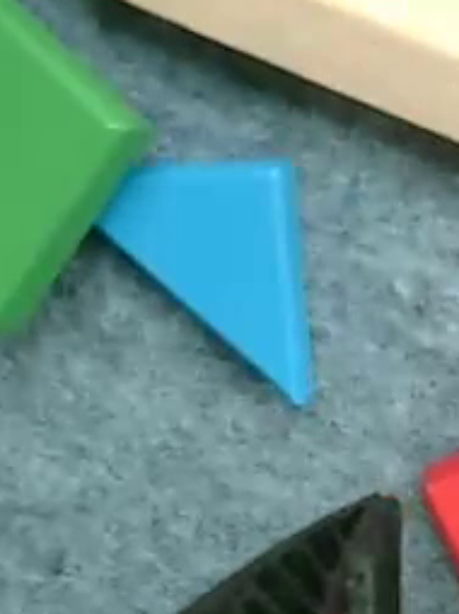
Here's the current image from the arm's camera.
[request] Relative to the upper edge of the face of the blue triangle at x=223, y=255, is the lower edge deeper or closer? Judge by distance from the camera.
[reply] Deeper.
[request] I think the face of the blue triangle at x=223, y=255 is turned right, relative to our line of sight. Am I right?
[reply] No.
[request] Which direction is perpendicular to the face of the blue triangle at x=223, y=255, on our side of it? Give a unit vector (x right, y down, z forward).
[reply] x=-0.28, y=0.26, z=-0.92
